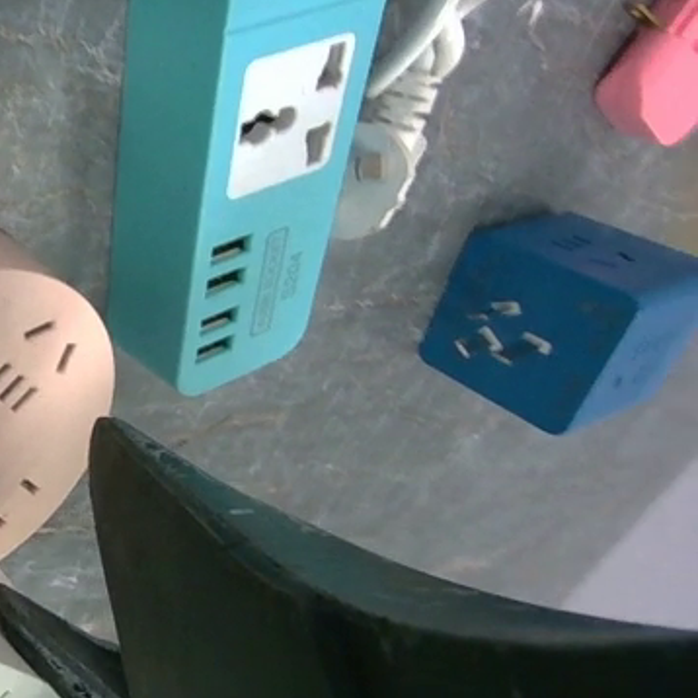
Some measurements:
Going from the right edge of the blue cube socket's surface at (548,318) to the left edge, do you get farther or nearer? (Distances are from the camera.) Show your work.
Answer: Normal (right, down, forward): (-0.61, 0.15, -0.78)
Result: farther
